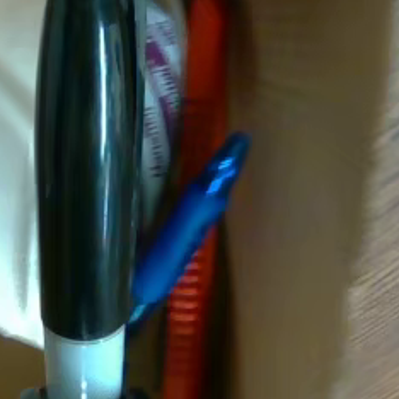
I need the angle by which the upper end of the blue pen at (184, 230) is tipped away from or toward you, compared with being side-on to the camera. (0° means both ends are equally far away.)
toward by 11°
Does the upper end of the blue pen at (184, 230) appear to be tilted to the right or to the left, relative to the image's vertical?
right
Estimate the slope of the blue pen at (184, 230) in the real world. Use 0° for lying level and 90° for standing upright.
3°
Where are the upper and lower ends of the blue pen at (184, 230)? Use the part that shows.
(243, 133) and (127, 325)
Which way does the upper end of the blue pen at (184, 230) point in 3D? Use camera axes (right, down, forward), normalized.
(0.50, -0.85, -0.13)
